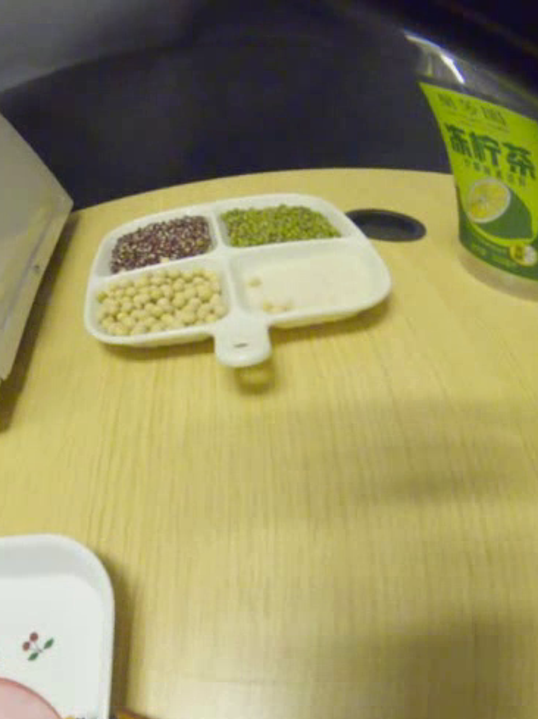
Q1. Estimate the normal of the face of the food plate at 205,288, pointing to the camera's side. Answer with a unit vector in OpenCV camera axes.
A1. [-0.14, -0.70, -0.70]

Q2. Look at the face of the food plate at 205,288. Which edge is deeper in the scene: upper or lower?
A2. upper

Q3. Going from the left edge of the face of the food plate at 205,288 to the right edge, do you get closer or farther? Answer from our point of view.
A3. closer

